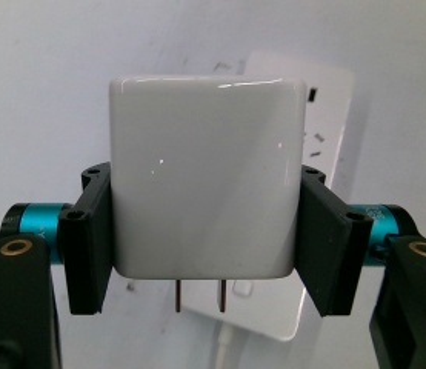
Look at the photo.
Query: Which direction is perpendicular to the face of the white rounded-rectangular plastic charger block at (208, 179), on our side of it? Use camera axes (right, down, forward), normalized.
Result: (0.10, 0.14, -0.99)
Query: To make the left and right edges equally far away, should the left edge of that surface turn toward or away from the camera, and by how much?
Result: turn it away from the camera by 5°
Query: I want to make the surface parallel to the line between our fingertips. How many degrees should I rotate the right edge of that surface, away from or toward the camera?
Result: turn it away from the camera by 1°
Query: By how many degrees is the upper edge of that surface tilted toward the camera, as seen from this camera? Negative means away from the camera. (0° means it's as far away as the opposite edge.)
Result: 7
